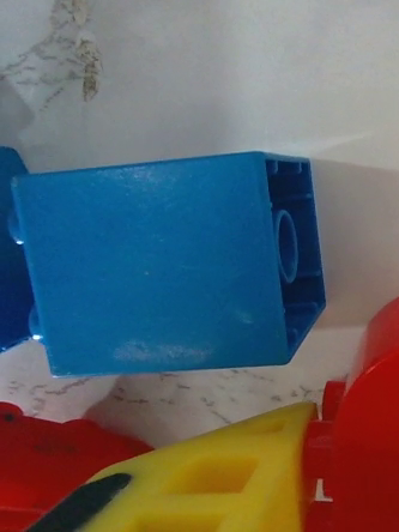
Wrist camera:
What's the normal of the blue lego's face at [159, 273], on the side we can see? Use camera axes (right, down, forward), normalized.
x=-0.38, y=0.20, z=-0.90

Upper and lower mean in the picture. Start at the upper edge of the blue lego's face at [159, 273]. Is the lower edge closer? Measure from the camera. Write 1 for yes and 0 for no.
0

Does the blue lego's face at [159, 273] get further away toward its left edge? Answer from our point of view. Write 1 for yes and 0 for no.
1

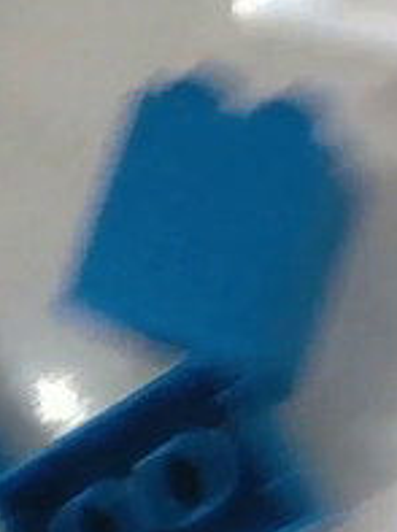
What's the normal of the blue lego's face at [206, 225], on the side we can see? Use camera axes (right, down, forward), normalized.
x=-0.33, y=-0.26, z=-0.91

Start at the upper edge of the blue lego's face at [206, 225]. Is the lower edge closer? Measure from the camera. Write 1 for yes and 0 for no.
1

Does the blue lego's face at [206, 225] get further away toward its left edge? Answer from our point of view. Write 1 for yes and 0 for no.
1

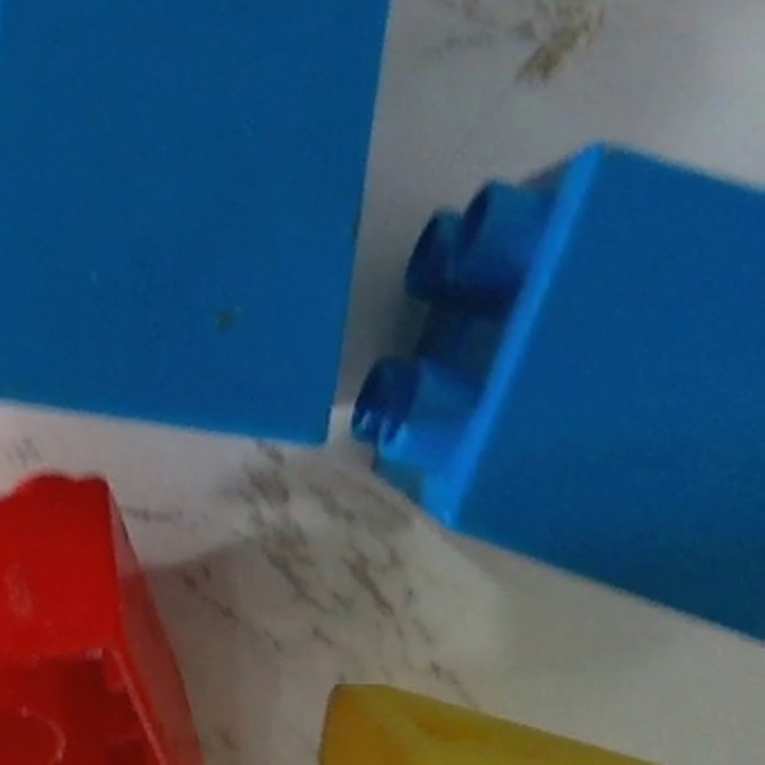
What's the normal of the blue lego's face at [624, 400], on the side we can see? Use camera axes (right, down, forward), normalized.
x=0.16, y=0.06, z=-0.99

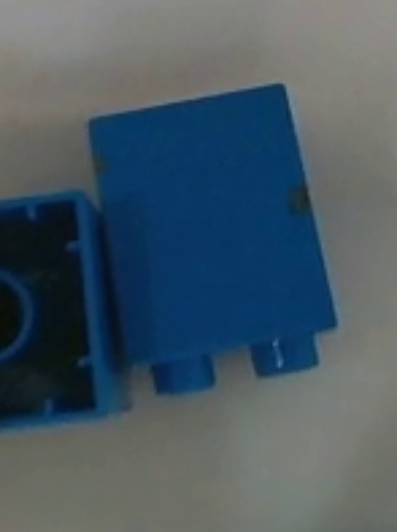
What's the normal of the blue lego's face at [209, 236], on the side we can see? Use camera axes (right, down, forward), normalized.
x=-0.03, y=-0.12, z=-0.99

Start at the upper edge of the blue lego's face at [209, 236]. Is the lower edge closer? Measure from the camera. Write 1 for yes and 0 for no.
1

